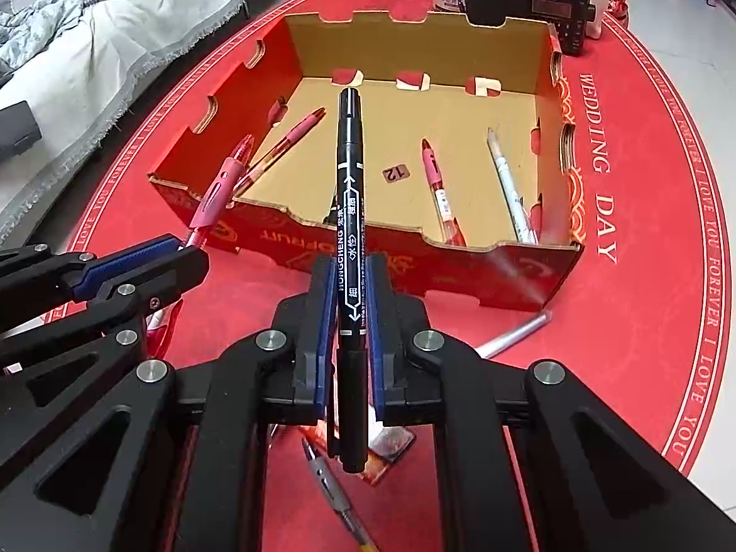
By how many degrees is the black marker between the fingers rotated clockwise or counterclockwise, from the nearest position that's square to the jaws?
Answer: 1 deg counterclockwise
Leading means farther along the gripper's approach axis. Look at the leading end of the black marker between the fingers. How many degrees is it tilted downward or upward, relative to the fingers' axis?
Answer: 48 deg upward
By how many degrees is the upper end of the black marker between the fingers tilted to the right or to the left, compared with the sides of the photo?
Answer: 1 deg to the left
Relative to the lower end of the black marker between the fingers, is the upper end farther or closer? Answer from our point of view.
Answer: Farther
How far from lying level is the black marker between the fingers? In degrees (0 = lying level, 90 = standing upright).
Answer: 15 deg
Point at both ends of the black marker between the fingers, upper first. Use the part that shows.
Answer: (348, 87) and (353, 472)
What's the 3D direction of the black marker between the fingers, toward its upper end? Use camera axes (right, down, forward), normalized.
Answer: (-0.03, -0.98, 0.19)
